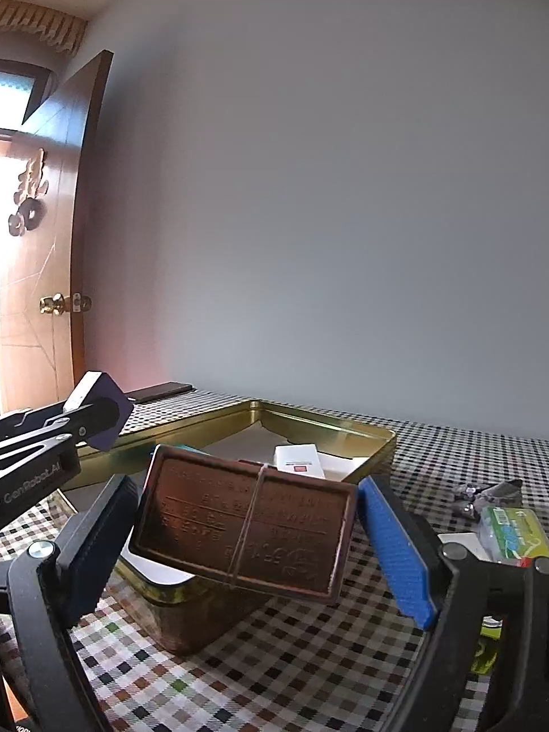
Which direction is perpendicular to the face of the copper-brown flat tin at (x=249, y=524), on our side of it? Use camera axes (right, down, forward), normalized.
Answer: x=0.02, y=-0.54, z=-0.84
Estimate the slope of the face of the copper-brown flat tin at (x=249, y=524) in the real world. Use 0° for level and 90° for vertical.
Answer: 49 degrees
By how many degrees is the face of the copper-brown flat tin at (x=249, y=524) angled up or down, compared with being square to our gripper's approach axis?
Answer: Up by 45 degrees
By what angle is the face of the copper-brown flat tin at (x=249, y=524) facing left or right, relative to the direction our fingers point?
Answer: Left by 4 degrees
